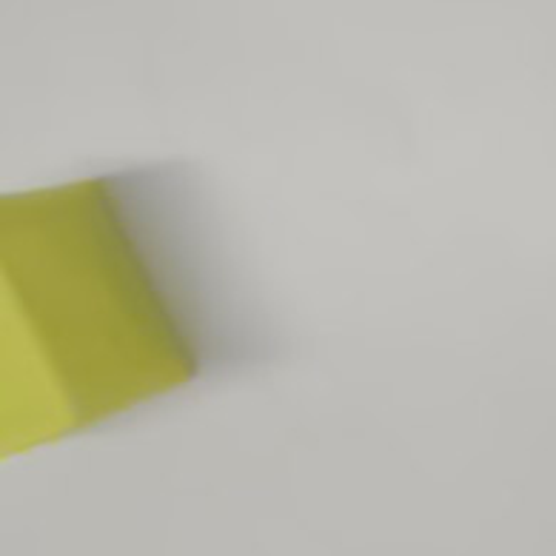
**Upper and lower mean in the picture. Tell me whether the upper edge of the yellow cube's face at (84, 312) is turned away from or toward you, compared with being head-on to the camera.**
away from me

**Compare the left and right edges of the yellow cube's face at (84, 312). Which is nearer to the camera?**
the left edge

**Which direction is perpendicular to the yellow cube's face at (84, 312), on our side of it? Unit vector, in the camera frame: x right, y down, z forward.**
x=0.81, y=-0.38, z=-0.45

